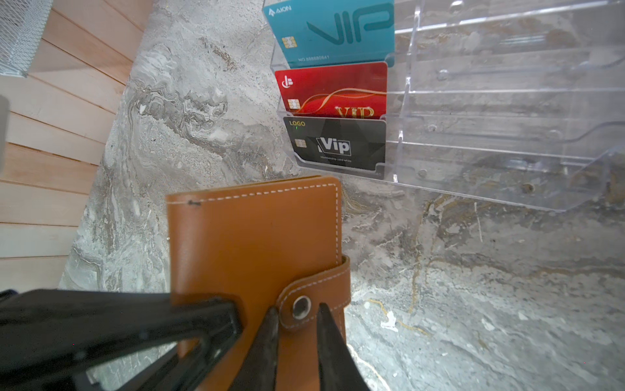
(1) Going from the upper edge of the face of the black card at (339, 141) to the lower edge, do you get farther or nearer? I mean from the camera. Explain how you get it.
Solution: Normal (right, down, forward): x=-0.41, y=0.75, z=-0.51
Result: Farther.
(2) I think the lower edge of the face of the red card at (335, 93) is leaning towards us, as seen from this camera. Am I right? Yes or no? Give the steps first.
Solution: Normal (right, down, forward): x=-0.42, y=0.74, z=-0.52
Result: No.
